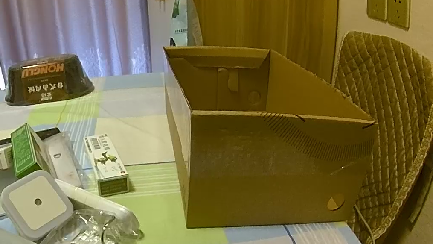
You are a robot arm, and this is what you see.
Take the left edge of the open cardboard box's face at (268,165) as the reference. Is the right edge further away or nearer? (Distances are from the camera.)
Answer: further away
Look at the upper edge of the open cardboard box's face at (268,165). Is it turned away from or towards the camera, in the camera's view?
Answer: towards
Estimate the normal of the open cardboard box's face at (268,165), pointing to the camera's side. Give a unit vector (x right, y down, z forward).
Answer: (0.20, 0.39, -0.90)
